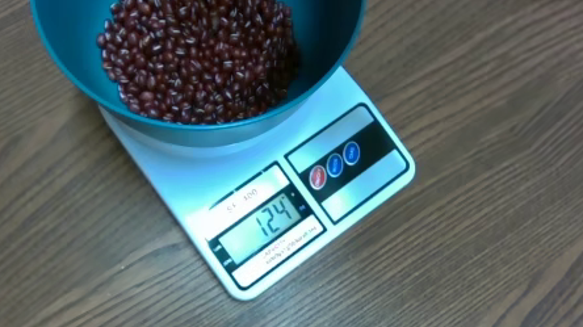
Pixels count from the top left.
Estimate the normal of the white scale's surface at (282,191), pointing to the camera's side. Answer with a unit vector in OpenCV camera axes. [0.20, -0.27, -0.94]
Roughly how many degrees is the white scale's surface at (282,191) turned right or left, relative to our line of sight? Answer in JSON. {"direction": "right", "degrees": 11}
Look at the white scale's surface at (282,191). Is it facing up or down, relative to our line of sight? up
